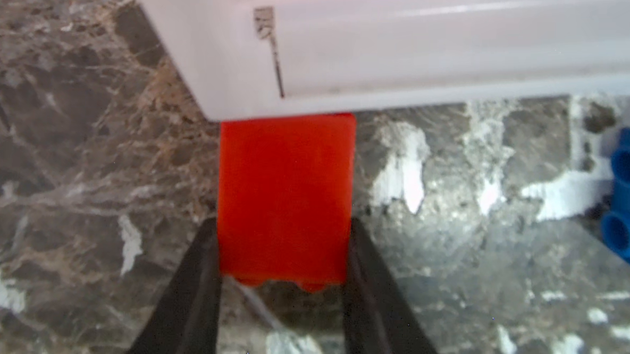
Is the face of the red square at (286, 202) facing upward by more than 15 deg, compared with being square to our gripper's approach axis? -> Yes.
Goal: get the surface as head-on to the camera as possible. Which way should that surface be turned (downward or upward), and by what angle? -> Turn it 26 deg upward.
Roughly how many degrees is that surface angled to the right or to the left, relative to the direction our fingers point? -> 4 deg to the left.
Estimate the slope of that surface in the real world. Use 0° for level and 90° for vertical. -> 1 deg.
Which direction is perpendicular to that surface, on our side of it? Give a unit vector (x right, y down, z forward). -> [0.05, 0.38, -0.92]
